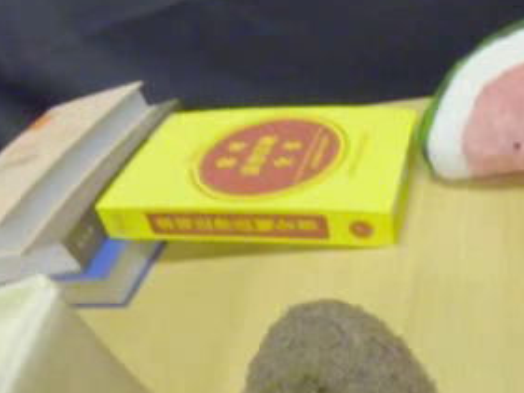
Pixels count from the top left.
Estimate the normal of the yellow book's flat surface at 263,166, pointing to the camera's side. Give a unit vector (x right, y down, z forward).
(-0.18, -0.77, -0.62)
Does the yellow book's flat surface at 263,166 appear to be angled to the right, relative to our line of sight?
no
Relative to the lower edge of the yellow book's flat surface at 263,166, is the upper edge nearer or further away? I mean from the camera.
further away
